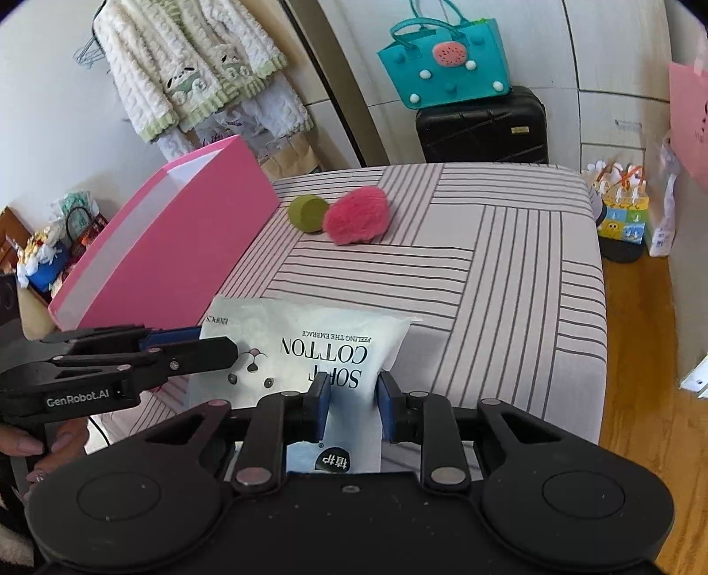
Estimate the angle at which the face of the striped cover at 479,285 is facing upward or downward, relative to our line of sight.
40° up

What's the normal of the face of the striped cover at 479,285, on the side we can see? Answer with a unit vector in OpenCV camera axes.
x=-0.35, y=-0.63, z=-0.69

